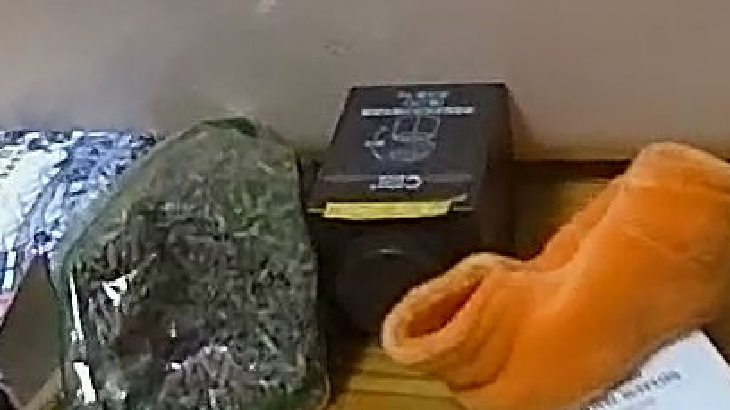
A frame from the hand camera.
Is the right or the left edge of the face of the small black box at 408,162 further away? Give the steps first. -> Normal (right, down, forward): [-0.17, -0.77, -0.62]
Result: Left
